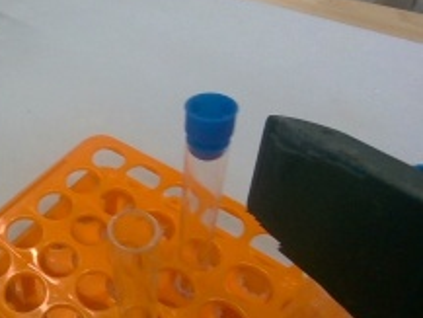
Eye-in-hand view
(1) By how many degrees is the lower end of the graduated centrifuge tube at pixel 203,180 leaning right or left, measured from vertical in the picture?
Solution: left by 7 degrees
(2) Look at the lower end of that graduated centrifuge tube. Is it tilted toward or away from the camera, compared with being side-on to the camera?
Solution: away from the camera
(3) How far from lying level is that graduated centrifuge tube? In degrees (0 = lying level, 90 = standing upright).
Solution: 83 degrees
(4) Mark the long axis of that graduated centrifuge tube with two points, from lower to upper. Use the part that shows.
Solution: 193,267 and 213,94
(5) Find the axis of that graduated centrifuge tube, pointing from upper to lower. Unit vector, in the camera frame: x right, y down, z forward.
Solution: [-0.09, 0.69, 0.72]
